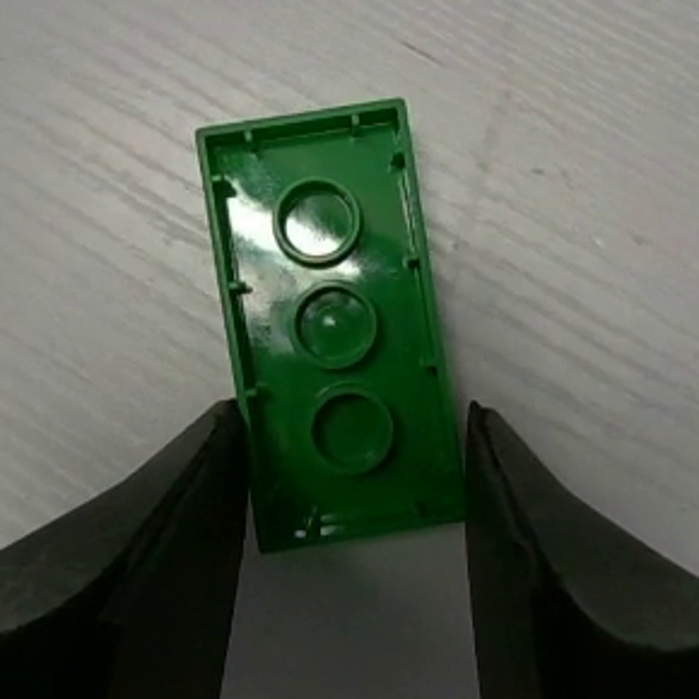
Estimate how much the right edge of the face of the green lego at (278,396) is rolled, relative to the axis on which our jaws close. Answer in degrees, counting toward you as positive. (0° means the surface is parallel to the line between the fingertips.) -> -1
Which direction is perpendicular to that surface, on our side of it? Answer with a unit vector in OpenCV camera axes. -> (-0.03, -0.02, -1.00)
